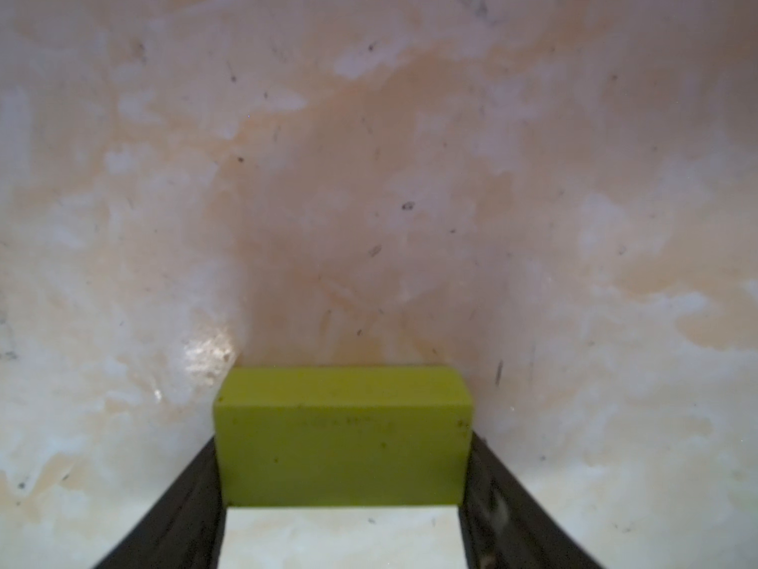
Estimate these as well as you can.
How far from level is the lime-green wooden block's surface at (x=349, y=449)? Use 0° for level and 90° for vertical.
3°

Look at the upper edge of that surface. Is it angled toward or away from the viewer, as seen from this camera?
Toward

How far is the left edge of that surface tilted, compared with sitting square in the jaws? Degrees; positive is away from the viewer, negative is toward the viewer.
0

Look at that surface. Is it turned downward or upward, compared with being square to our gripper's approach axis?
Up

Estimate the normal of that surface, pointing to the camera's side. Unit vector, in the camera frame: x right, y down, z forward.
x=0.12, y=0.31, z=-0.94

